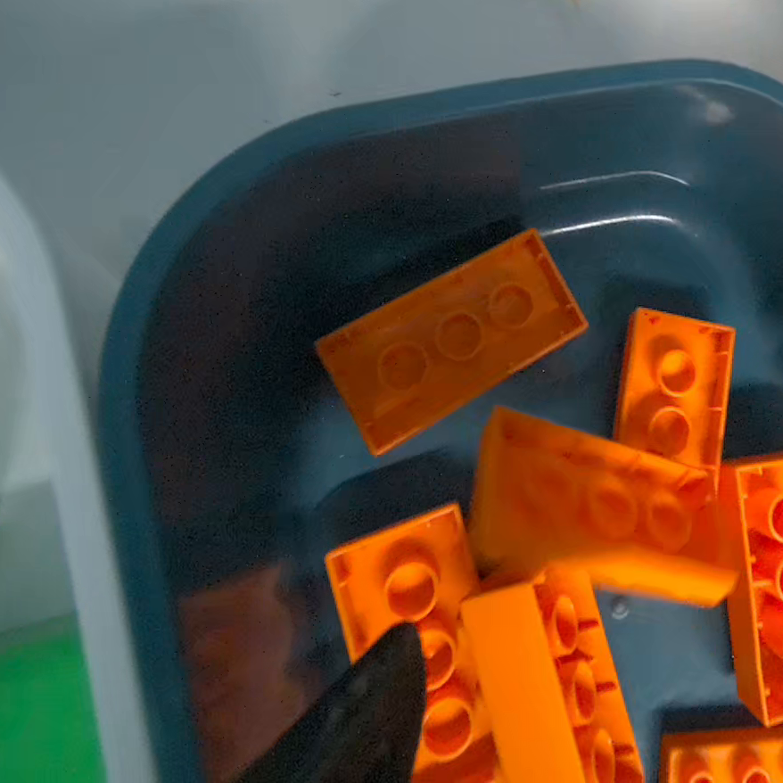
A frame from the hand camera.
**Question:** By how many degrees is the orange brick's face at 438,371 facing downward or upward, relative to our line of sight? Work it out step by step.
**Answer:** Normal (right, down, forward): [-0.12, -0.02, -0.99]
Result: up by 2°

